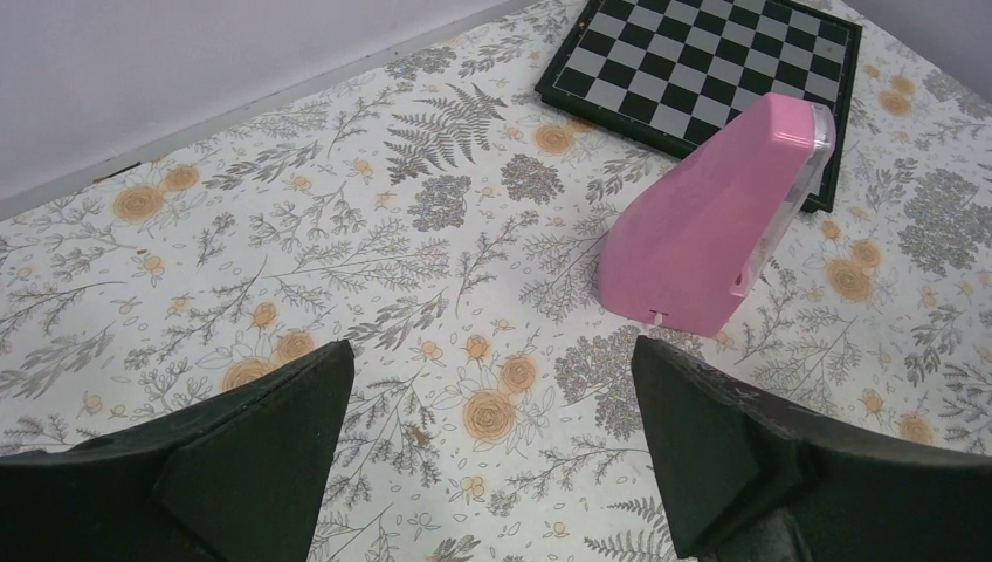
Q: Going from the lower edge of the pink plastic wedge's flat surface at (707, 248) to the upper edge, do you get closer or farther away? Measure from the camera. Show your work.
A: Normal (right, down, forward): (-0.22, 0.79, -0.57)
Result: closer
